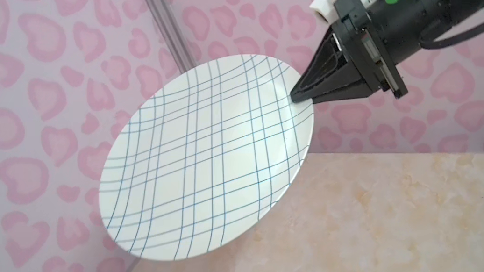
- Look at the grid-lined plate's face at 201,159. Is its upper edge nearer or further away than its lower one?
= further away
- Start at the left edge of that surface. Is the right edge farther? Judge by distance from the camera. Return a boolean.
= false
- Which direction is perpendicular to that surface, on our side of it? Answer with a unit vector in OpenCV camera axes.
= (-0.39, -0.63, -0.68)
